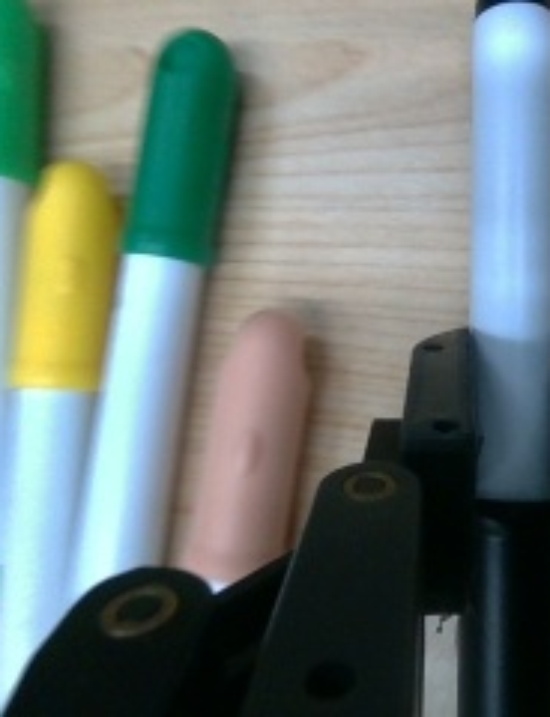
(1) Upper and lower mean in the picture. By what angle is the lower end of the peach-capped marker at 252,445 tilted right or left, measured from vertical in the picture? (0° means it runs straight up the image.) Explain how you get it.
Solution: Ends: lower 223,588; upper 278,312
Result: 11° left
